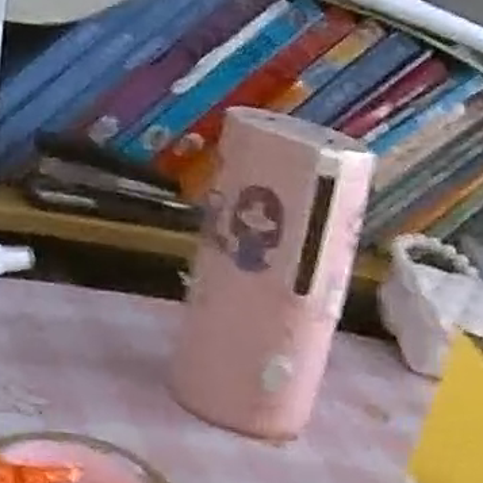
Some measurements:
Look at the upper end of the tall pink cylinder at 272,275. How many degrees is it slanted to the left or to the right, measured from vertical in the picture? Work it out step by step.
Ends: upper 303,119; lower 234,429
Result: 13° right

